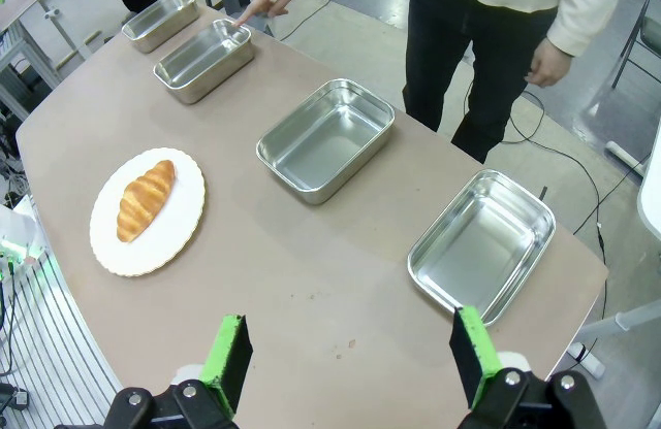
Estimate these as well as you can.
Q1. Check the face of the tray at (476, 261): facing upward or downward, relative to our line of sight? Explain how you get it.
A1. Normal (right, down, forward): [-0.11, -0.41, -0.90]
Result: Up.

